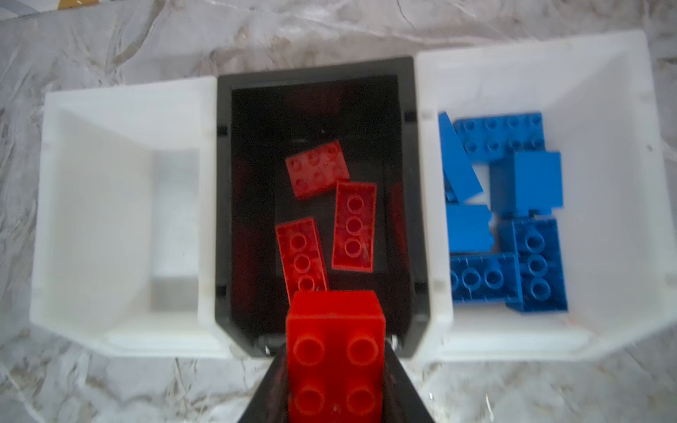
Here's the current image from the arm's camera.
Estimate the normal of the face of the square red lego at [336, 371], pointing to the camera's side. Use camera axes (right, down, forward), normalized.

[0.00, 0.04, -1.00]

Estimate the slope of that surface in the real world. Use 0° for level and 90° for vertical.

10 degrees

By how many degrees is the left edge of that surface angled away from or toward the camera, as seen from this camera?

away by 1 degree

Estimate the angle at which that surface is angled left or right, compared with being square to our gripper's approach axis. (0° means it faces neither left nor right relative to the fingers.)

left by 2 degrees

